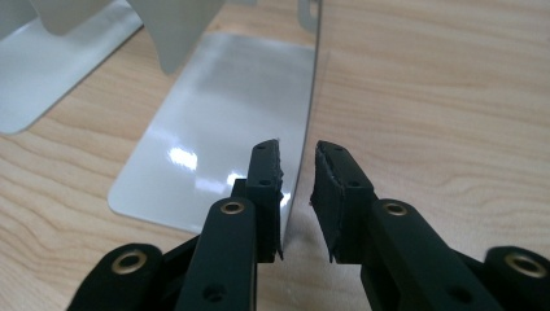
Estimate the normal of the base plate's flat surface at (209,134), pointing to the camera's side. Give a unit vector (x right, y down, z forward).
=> [-0.03, -0.53, -0.85]
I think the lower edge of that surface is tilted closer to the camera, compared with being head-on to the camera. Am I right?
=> Yes
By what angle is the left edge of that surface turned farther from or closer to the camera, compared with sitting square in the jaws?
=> Farther from the camera by 2°
